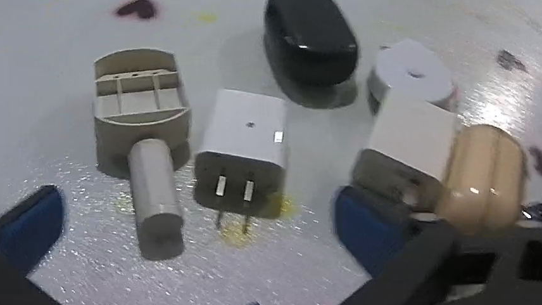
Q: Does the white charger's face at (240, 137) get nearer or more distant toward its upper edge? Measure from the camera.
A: more distant
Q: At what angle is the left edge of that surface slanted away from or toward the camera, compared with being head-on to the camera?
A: toward by 4 deg
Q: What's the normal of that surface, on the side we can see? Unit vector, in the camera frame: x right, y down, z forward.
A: [0.10, -0.61, -0.79]
